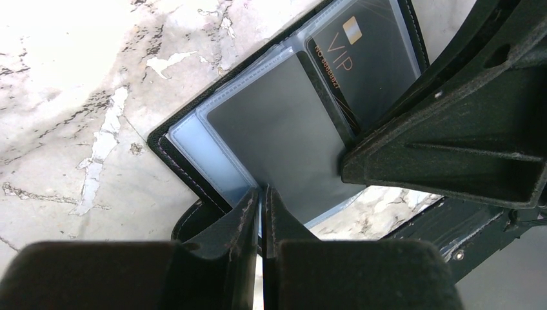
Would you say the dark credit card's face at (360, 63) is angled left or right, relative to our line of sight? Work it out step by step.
Normal (right, down, forward): (0.40, 0.31, -0.87)
Result: Right

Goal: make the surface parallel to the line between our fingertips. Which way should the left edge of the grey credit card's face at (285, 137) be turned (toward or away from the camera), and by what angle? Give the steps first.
Normal (right, down, forward): (0.32, 0.30, -0.90)
Line between the fingertips: (1.00, 0.00, 0.00)
Result: Turn it 19° away from the camera

